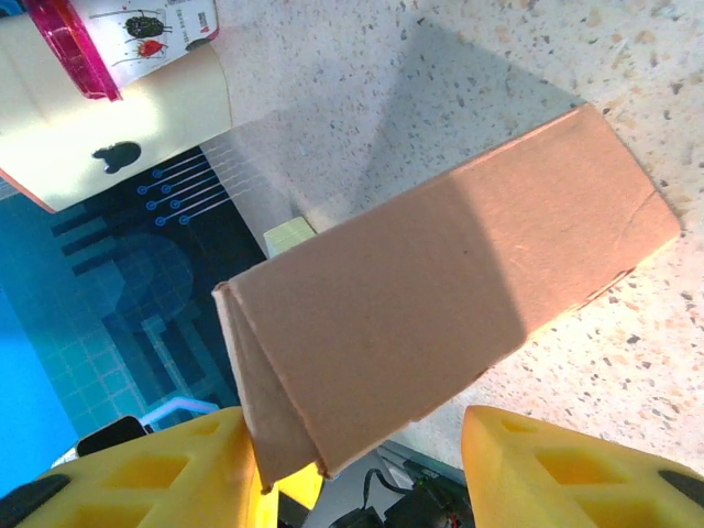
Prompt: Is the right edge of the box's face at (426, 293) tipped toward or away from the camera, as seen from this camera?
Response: Away

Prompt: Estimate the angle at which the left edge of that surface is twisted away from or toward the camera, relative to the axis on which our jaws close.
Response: 14 deg toward

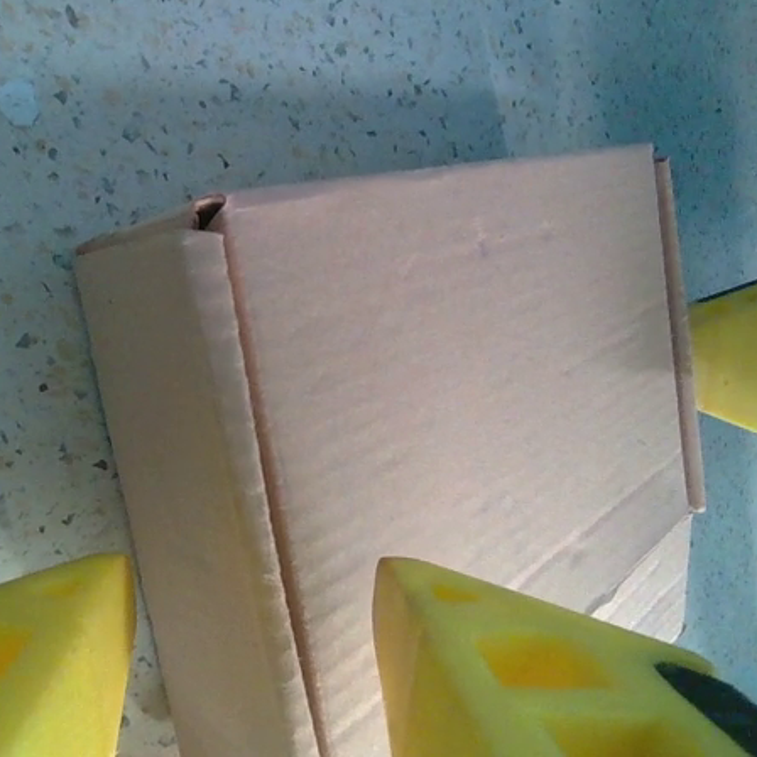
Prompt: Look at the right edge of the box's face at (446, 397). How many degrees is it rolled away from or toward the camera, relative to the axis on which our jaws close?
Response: 38 deg away

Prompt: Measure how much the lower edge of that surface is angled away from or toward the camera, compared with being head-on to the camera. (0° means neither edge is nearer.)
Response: 4 deg away

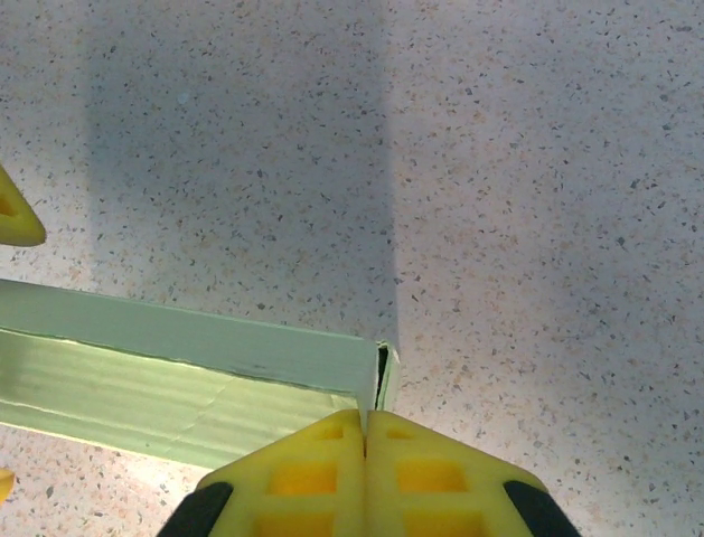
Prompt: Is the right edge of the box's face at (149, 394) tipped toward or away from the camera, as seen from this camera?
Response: Toward

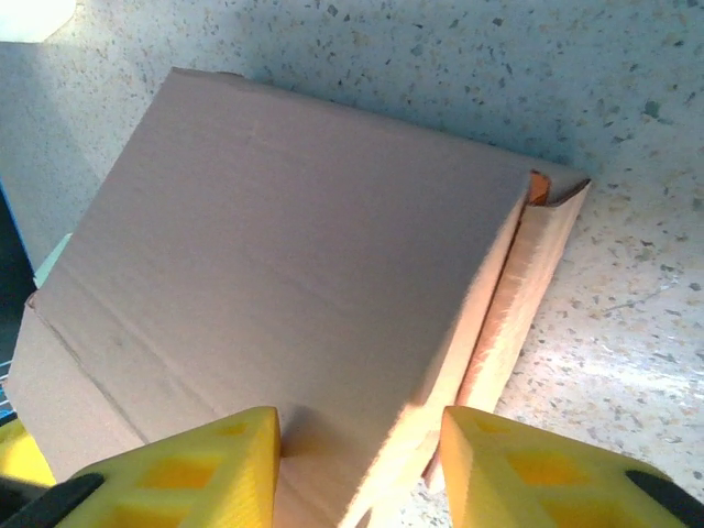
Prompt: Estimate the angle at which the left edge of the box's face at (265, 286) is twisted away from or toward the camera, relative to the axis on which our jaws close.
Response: 26 deg away

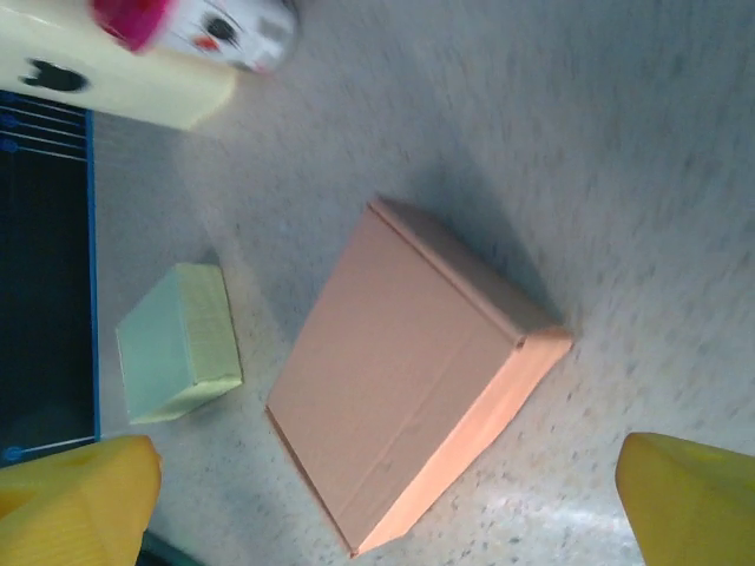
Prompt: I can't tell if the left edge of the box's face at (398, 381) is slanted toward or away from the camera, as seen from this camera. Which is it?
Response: Away

